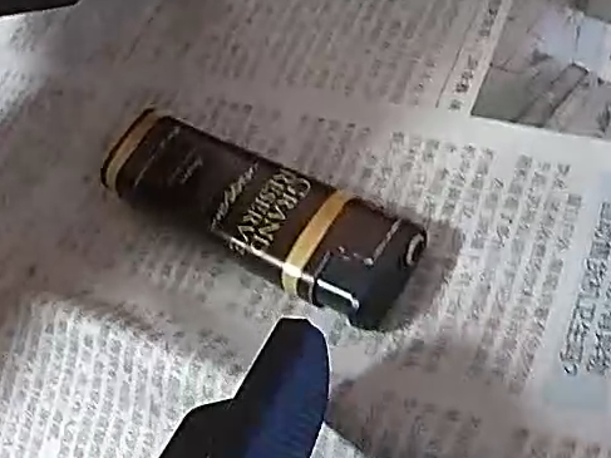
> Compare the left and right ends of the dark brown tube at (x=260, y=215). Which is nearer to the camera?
the right end
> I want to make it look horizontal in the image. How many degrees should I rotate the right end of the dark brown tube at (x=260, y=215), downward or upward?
turn it 26° upward
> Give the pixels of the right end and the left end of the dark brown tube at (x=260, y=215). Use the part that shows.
(x=410, y=286) and (x=114, y=140)
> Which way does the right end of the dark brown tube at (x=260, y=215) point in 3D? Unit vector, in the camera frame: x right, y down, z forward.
(0.77, 0.36, -0.53)
